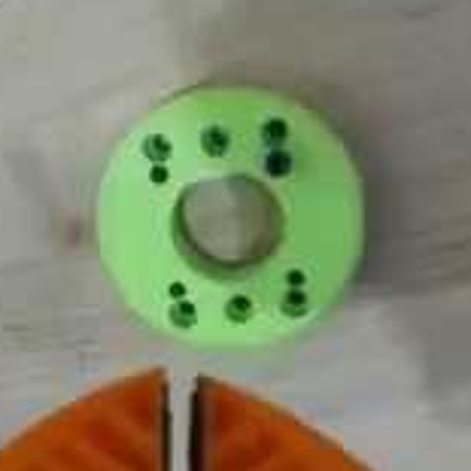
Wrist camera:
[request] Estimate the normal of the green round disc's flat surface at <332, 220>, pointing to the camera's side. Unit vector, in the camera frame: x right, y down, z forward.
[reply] [-0.10, 0.24, -0.97]
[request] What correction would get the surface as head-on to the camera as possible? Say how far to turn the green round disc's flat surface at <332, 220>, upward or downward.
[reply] turn it up by 13°
